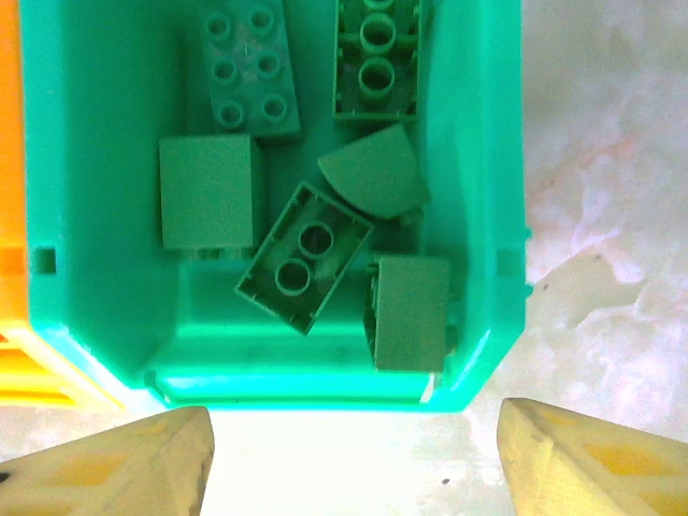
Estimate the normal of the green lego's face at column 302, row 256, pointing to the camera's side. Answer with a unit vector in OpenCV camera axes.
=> x=-0.02, y=-0.04, z=-1.00
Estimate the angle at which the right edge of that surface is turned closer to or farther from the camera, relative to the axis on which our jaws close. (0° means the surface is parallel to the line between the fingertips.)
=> 0°.
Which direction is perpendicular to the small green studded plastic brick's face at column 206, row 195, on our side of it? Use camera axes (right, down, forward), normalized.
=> x=-0.04, y=0.03, z=-1.00
